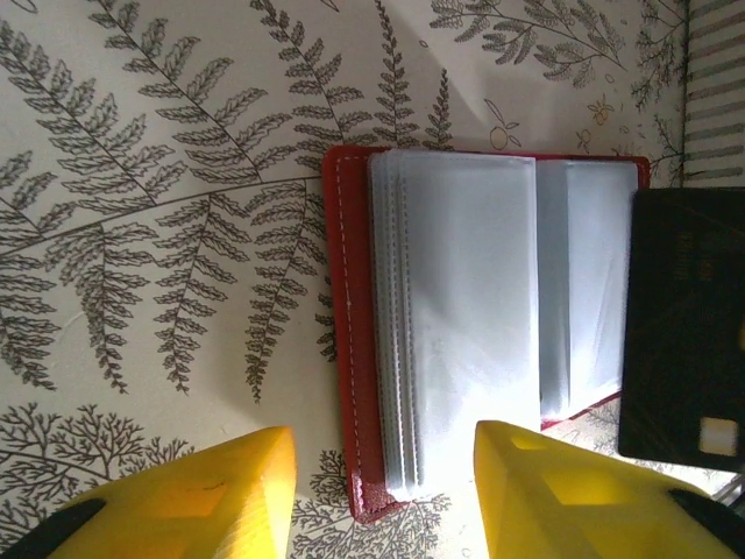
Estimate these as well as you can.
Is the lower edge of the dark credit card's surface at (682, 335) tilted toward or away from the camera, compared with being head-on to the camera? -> Away
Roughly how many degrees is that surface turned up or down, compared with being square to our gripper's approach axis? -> 21 degrees up
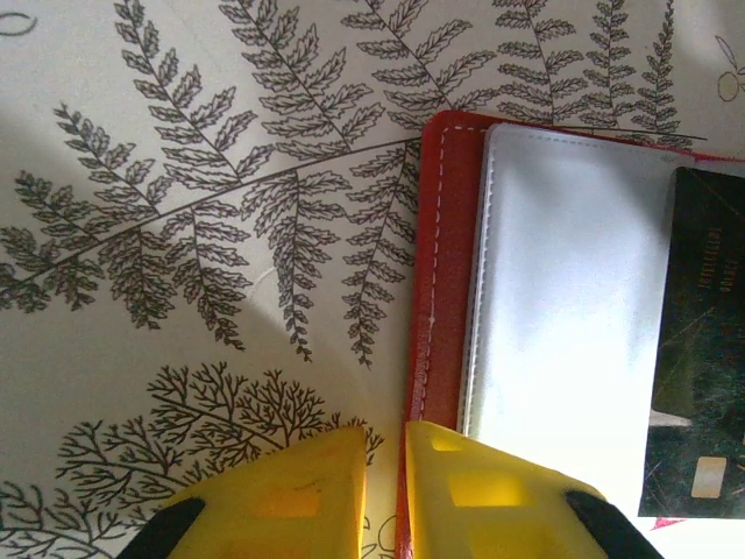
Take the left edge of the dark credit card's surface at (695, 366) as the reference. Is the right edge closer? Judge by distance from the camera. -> No
